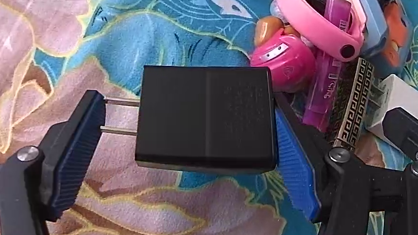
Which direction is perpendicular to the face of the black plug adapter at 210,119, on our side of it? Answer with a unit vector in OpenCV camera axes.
[0.10, -0.26, -0.96]
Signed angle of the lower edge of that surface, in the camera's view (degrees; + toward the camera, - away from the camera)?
15
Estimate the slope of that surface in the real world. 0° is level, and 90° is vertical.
8°
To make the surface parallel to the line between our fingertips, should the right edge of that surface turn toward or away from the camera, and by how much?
0°
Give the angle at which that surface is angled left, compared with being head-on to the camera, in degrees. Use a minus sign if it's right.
-6
